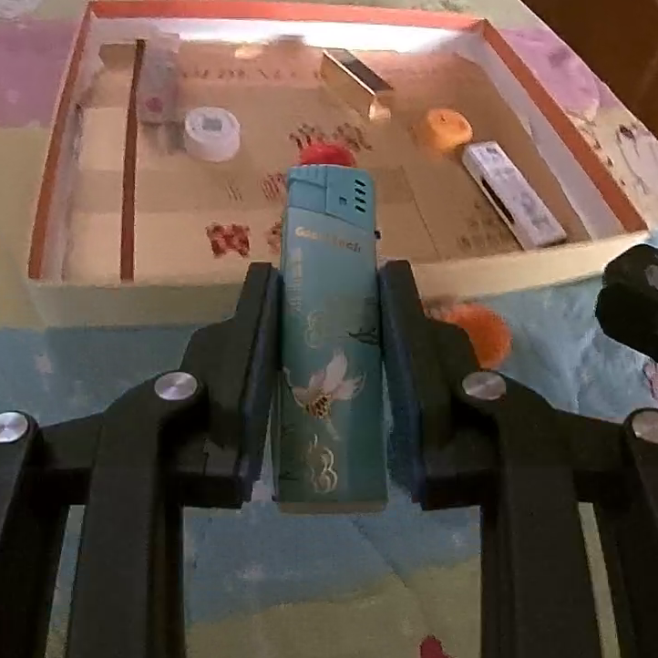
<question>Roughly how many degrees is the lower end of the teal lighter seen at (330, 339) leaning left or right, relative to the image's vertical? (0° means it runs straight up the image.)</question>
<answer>Left by 2 degrees.</answer>
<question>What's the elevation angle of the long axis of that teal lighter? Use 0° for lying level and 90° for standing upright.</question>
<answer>14 degrees.</answer>
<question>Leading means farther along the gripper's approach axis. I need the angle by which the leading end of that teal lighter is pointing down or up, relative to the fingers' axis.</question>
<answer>Up by 38 degrees.</answer>
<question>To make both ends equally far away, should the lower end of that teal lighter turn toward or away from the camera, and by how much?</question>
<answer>Turn it away from the camera by 17 degrees.</answer>
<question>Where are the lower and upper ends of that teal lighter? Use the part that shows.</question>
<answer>(325, 511) and (335, 165)</answer>
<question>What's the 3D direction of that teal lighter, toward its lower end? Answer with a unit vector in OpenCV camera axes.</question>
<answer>(-0.03, 0.96, -0.29)</answer>
